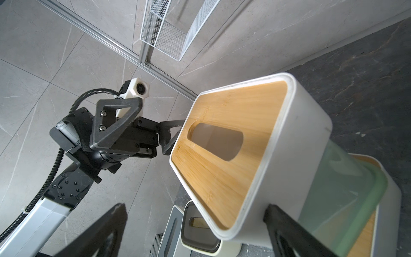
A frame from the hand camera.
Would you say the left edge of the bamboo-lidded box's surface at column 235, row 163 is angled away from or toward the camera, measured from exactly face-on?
Away
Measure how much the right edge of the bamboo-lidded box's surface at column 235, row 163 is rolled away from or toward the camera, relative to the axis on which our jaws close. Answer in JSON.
{"direction": "toward", "degrees": 55}
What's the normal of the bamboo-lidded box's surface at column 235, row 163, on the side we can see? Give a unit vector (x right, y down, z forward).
x=-0.80, y=-0.40, z=-0.45
